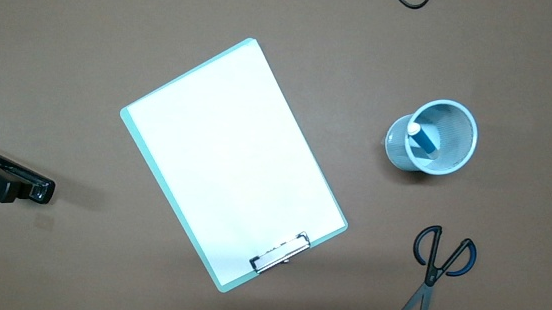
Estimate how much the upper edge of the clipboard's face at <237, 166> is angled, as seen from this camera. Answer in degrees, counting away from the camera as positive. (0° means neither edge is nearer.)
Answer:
3
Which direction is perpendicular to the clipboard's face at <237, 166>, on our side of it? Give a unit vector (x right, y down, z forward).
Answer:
x=-0.02, y=-0.08, z=-1.00
